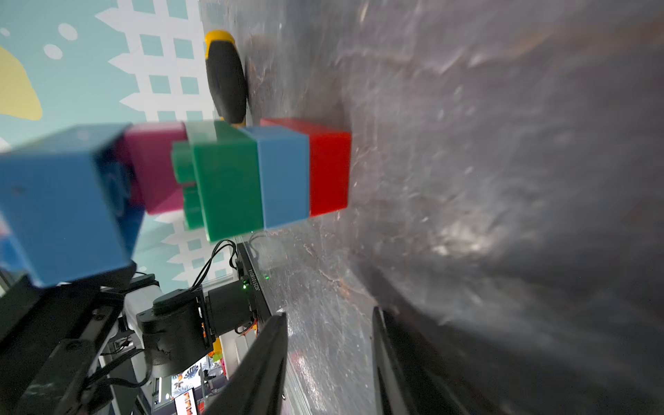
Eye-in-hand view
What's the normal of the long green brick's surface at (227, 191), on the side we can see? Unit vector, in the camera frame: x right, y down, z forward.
(0.49, 0.36, -0.79)

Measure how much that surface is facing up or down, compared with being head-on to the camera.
down by 18 deg

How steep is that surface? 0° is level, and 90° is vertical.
87 deg

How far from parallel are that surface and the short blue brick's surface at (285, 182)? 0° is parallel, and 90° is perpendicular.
0 deg

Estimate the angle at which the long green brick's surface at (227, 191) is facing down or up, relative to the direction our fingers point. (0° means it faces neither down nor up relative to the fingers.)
up by 4 deg

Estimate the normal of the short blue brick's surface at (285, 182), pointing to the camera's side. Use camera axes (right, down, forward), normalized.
(0.49, 0.36, -0.80)

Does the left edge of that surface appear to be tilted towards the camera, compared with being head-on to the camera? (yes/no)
yes

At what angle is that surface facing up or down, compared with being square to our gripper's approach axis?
up by 4 deg

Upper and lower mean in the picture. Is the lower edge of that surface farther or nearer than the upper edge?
farther

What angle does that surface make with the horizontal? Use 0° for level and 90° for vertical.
87 deg

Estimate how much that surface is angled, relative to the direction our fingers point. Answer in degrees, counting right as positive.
29

